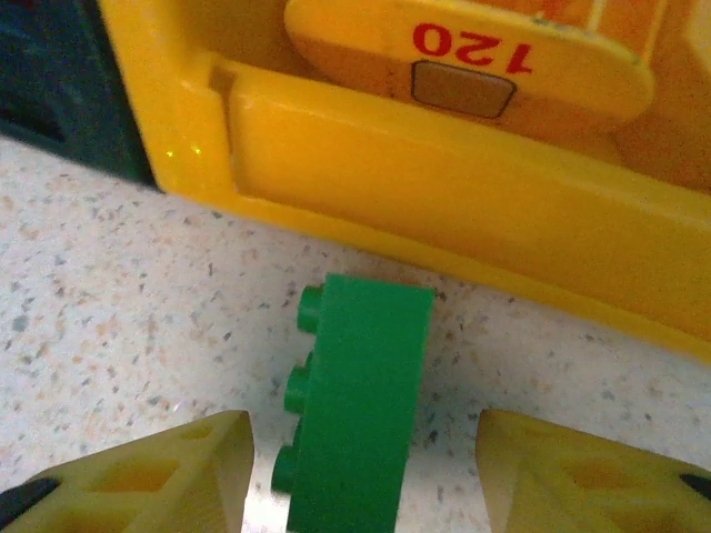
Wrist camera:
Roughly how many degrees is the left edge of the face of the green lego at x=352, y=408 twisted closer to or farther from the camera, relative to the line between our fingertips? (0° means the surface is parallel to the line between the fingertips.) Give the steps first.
Normal (right, down, forward): [-0.08, -0.01, -1.00]
Line between the fingertips: [1.00, -0.01, -0.01]
Result: Farther from the camera by 4°.

